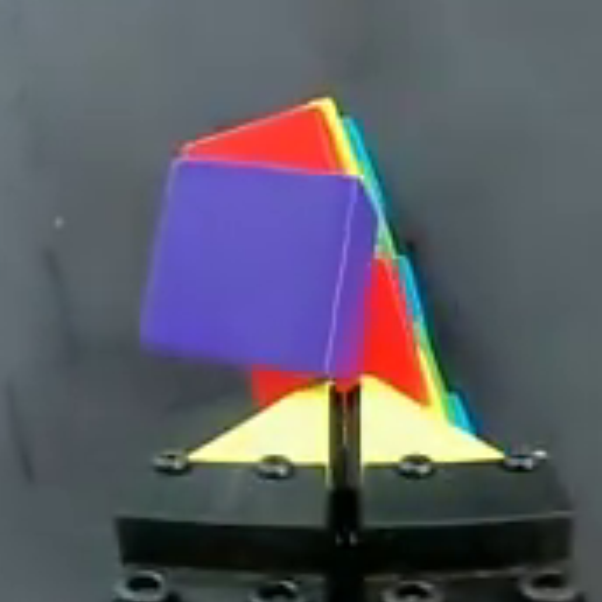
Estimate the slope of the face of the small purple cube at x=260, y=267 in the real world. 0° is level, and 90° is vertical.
2°.
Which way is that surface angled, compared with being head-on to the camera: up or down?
Up.
